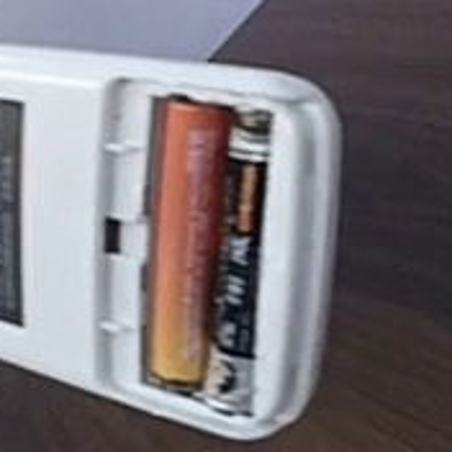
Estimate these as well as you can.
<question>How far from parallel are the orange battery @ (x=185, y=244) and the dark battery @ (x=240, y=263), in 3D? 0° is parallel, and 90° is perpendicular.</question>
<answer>2°</answer>
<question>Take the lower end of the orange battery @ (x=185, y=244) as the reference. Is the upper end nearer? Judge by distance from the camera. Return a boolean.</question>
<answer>True</answer>
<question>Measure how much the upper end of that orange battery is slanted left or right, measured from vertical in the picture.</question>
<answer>Right by 3°</answer>
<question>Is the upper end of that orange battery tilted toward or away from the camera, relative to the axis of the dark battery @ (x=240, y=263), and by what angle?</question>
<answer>Toward the camera by 1°</answer>
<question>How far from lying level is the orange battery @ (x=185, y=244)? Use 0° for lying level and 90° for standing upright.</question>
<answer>40°</answer>
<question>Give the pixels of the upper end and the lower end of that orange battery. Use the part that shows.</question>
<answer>(x=196, y=99) and (x=181, y=388)</answer>
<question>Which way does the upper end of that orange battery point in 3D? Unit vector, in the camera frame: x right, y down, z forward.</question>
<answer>[0.06, -0.97, -0.21]</answer>
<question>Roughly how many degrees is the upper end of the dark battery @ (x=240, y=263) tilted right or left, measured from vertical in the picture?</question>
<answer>Right by 4°</answer>
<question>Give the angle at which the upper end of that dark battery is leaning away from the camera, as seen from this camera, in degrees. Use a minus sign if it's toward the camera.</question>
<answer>-14</answer>
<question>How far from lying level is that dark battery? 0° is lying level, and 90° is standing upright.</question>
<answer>38°</answer>
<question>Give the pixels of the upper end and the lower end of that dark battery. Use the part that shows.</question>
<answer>(x=255, y=113) and (x=232, y=414)</answer>
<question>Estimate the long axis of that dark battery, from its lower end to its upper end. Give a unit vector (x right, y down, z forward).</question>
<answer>[0.08, -0.98, -0.19]</answer>
